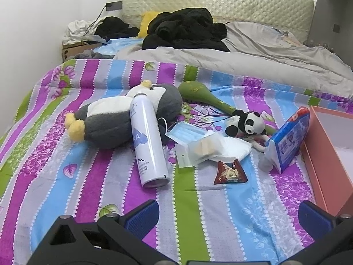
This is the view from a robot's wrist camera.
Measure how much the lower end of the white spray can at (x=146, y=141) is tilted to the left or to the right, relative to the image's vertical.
Right by 9°.
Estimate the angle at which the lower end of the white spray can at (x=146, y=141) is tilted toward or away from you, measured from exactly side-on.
Toward by 30°.
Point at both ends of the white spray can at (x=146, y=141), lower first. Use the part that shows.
(x=155, y=187) and (x=140, y=93)
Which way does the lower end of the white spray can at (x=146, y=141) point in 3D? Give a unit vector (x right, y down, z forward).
x=0.20, y=0.85, z=-0.49
